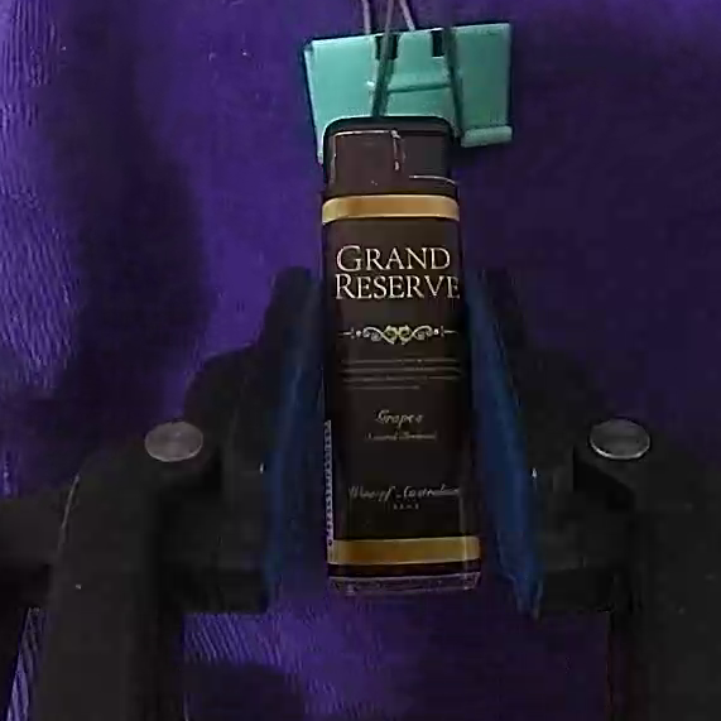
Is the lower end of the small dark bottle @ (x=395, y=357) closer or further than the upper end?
closer

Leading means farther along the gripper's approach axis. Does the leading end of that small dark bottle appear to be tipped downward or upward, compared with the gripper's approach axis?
up

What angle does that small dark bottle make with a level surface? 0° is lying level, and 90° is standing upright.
1 deg

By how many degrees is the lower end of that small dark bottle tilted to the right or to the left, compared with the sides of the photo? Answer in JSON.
{"direction": "right", "degrees": 2}

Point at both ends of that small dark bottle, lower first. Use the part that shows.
(x=404, y=592) and (x=386, y=119)

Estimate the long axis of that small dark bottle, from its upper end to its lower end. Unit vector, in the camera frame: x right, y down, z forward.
x=0.02, y=0.98, z=-0.19

